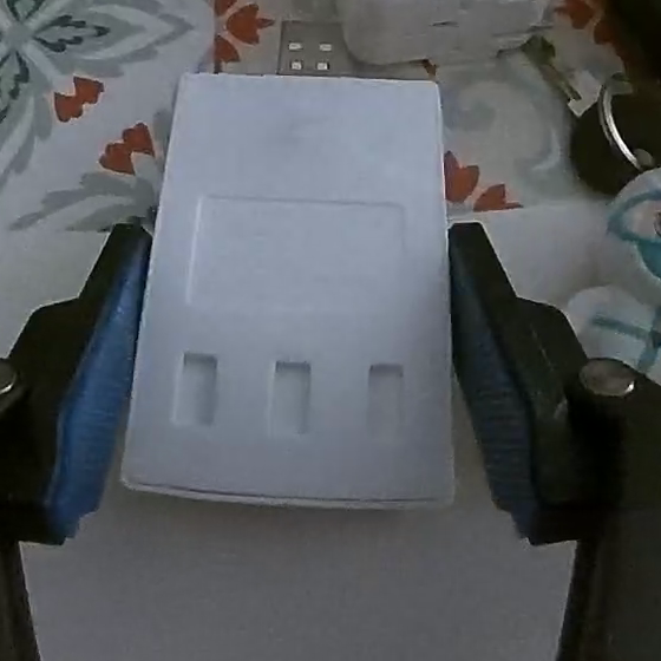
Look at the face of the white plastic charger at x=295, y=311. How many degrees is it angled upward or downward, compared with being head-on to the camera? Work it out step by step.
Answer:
Normal (right, down, forward): (0.07, -0.27, -0.96)
Result: 17 degrees upward
